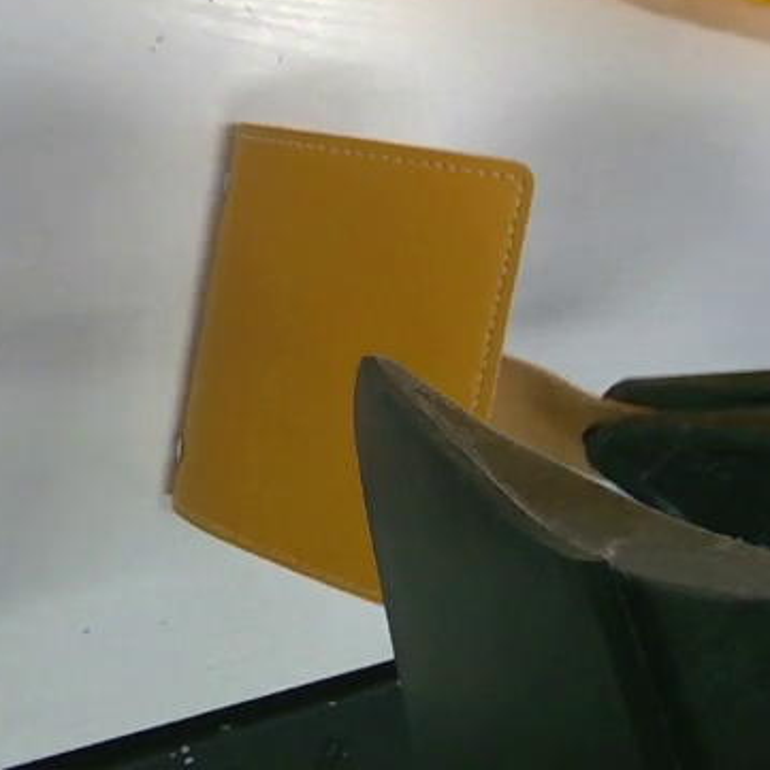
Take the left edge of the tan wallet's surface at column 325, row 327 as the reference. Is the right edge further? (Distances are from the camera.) no
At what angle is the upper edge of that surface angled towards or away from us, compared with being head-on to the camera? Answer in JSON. {"direction": "towards", "degrees": 3}
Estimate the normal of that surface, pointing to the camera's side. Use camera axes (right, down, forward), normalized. x=-0.41, y=0.10, z=-0.91
